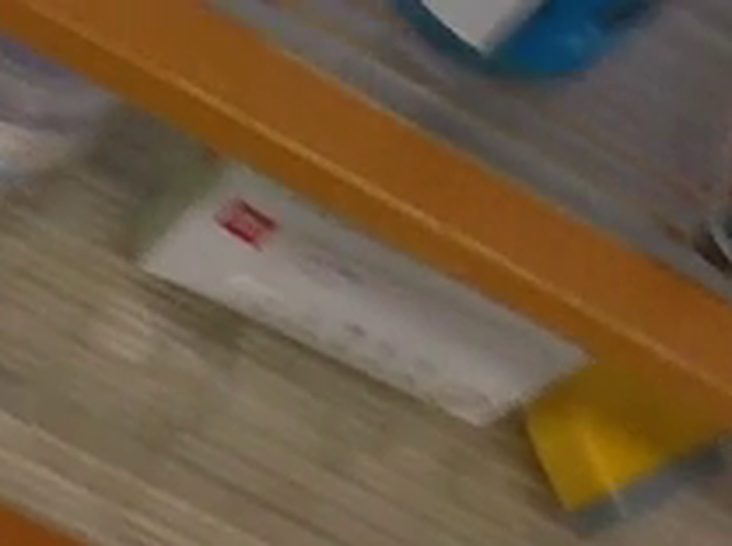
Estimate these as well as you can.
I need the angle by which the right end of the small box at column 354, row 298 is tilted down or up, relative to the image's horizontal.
down by 27°
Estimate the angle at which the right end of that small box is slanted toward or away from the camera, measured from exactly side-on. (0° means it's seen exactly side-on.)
away by 25°
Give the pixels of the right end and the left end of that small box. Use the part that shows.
column 557, row 402 and column 159, row 198
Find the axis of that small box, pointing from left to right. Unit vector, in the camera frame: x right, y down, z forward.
x=0.80, y=0.45, z=0.41
